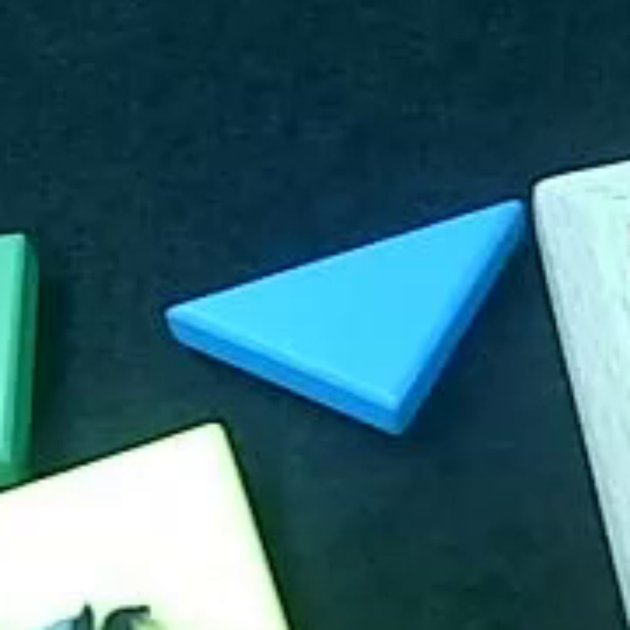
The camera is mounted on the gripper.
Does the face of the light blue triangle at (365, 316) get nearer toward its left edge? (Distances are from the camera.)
no

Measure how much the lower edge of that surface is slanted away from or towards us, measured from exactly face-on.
towards by 37 degrees

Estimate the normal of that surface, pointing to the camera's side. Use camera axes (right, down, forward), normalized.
(-0.15, -0.59, -0.79)

